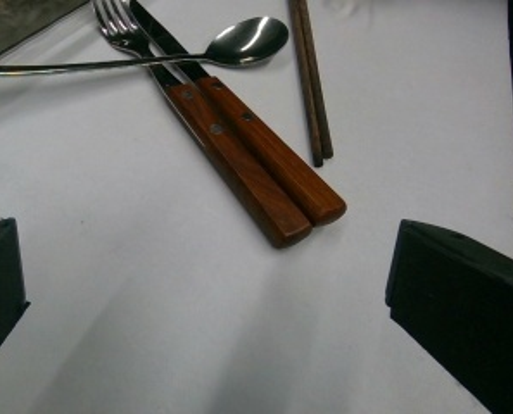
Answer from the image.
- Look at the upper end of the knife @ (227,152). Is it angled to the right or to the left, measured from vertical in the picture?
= Left.
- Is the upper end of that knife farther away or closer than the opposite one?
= Farther away.
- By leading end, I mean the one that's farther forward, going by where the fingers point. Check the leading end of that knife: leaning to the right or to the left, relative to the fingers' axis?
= Left.
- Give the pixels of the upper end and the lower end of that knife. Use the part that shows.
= (155,62) and (297,242)
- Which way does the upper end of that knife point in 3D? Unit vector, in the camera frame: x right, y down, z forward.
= x=-0.55, y=-0.74, z=0.40
